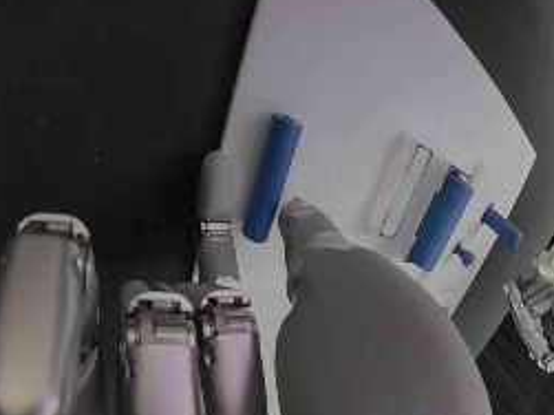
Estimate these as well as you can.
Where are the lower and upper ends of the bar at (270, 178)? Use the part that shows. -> (251, 240) and (289, 116)
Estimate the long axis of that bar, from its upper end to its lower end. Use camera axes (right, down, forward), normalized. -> [-0.35, 0.86, 0.37]
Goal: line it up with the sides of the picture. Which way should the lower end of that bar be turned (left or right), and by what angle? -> turn it 17° right
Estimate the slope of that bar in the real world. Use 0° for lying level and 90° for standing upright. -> 1°
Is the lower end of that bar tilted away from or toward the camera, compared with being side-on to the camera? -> away
